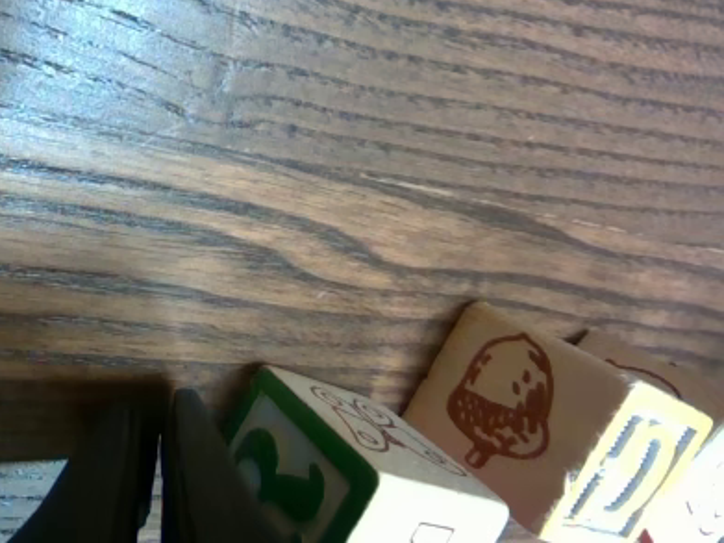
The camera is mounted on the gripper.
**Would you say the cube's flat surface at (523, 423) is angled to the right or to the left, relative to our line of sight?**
left

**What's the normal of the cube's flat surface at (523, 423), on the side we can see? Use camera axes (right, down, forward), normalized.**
(-0.60, -0.29, -0.74)

